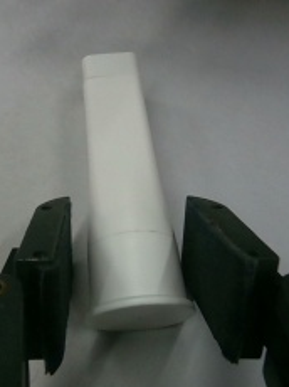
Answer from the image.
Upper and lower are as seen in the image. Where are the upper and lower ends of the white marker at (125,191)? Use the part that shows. (107,53) and (142,328)
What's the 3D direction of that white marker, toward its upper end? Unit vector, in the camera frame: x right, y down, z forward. [-0.14, -0.85, 0.51]
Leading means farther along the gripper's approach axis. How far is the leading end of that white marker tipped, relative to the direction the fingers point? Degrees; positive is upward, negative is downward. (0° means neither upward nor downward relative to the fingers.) 42
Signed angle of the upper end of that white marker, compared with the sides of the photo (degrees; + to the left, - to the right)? 7
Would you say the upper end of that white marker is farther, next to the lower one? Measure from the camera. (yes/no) yes
